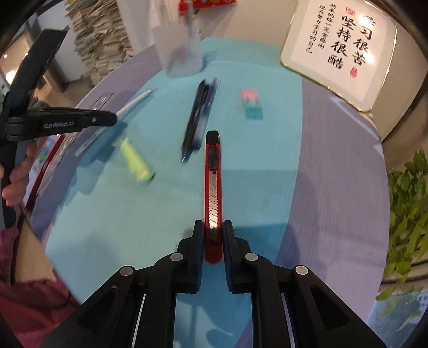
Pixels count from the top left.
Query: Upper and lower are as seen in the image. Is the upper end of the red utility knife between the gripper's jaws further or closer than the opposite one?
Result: further
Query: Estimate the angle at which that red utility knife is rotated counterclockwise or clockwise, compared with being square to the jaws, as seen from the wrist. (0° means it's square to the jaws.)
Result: clockwise by 1 degree
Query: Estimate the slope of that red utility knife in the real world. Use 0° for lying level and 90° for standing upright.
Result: 1 degree
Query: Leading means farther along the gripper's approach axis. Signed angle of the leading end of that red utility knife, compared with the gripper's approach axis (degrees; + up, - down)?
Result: 52
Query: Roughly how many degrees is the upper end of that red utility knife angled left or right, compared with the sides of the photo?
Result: right by 1 degree
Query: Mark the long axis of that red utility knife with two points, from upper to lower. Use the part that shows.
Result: (214, 130) and (212, 264)
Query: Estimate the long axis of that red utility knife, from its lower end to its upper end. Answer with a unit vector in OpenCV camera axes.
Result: (0.01, -0.90, 0.45)
